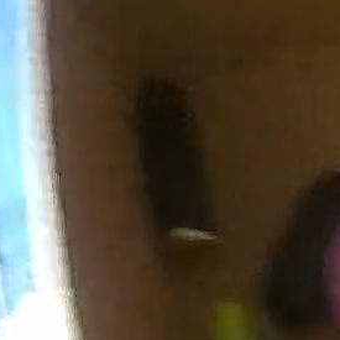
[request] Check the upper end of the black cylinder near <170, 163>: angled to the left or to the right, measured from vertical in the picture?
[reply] To the left.
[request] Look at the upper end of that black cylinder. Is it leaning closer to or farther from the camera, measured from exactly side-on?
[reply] Farther from the camera.
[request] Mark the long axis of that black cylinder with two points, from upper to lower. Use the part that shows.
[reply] <158, 78> and <186, 248>
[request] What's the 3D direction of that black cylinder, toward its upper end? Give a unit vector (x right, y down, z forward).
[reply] x=-0.14, y=-0.77, z=0.62
